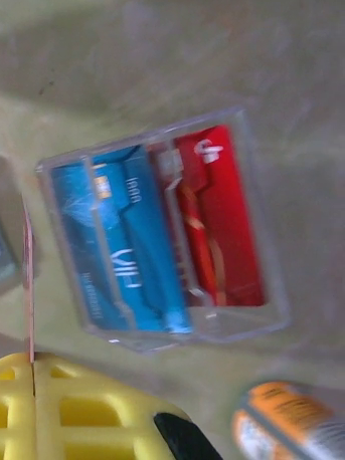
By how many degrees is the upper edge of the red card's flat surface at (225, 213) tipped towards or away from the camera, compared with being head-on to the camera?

15° towards

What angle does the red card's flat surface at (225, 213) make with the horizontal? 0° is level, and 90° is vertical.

43°

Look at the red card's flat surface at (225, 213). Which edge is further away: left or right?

left

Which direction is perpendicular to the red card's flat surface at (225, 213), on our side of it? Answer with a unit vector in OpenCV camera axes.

(-0.26, 0.29, -0.92)

